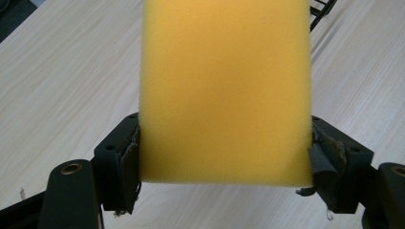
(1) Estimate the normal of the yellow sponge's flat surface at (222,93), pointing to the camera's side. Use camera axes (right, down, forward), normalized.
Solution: [-0.03, -0.06, -1.00]
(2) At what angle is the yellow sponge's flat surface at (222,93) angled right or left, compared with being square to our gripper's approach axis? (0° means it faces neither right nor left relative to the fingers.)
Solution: Left by 2°
